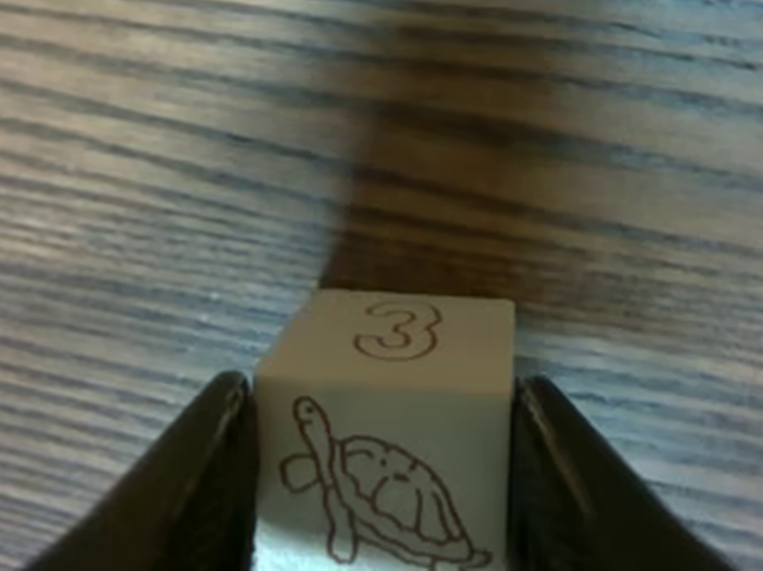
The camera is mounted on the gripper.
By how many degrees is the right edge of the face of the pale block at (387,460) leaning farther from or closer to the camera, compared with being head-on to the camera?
closer to the camera by 3°
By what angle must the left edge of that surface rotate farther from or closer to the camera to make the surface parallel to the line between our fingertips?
turn it closer to the camera by 3°
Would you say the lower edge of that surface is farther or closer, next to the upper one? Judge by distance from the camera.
farther
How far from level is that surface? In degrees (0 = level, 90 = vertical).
13°
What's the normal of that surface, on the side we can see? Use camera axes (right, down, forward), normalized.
(-0.06, 0.13, -0.99)
